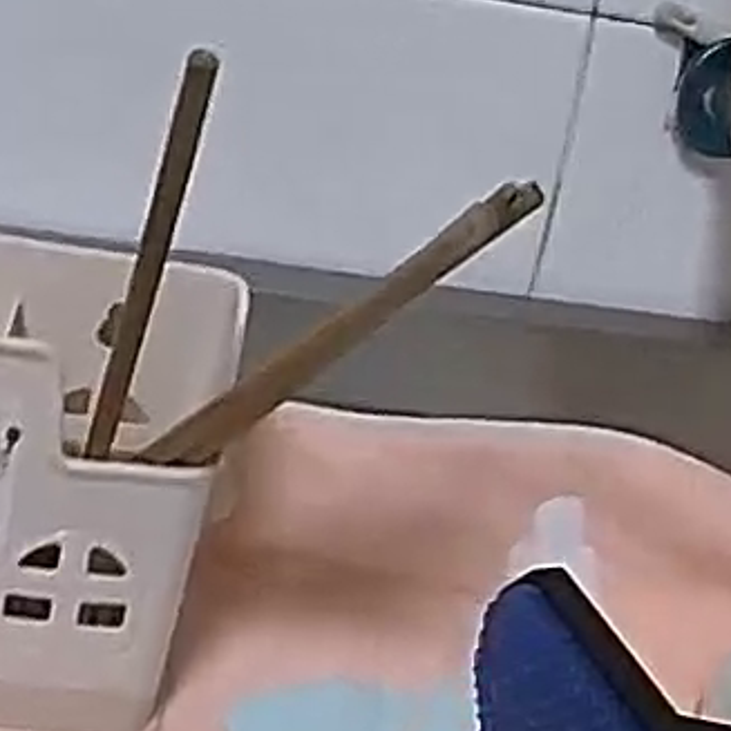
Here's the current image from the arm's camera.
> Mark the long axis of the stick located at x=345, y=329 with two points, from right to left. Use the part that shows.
x=534, y=181 and x=150, y=471
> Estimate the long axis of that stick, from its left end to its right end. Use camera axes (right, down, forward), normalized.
(0.69, -0.48, -0.54)
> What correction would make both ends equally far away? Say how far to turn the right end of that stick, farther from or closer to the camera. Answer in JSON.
{"turn": "farther", "degrees": 34}
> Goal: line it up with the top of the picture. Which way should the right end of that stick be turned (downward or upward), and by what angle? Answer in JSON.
{"turn": "down", "degrees": 37}
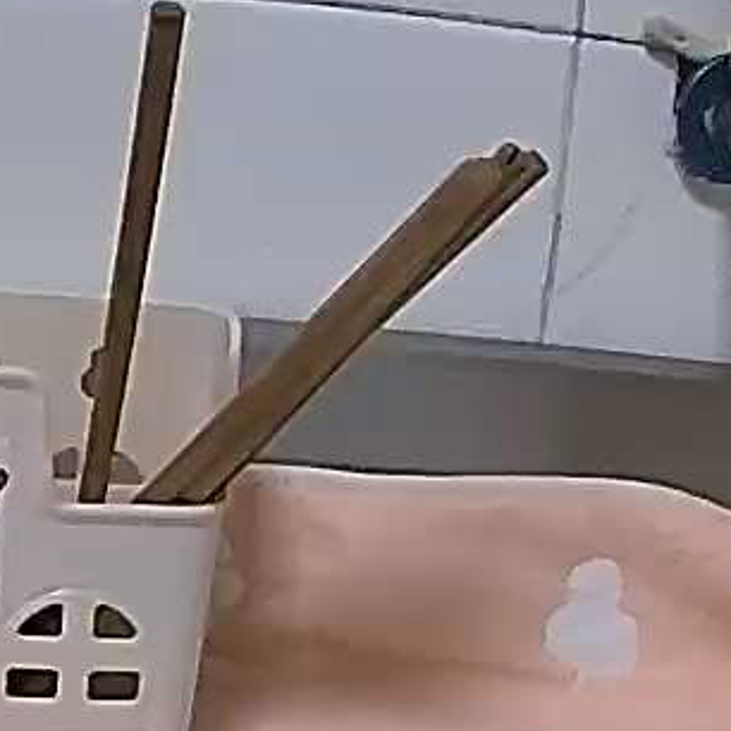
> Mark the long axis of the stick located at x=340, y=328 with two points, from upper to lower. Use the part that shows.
x=523, y=140 and x=153, y=515
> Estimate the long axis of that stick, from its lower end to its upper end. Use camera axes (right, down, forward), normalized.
(0.63, -0.60, -0.48)
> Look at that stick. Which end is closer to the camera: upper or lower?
The upper end
